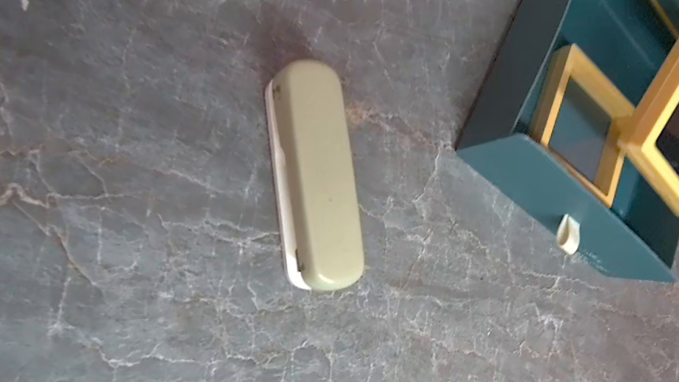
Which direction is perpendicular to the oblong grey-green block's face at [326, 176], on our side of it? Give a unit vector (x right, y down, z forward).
(0.35, -0.15, -0.92)
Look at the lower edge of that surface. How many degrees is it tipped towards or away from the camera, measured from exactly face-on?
towards the camera by 10°
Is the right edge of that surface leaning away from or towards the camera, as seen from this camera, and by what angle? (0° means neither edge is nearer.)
away from the camera by 20°
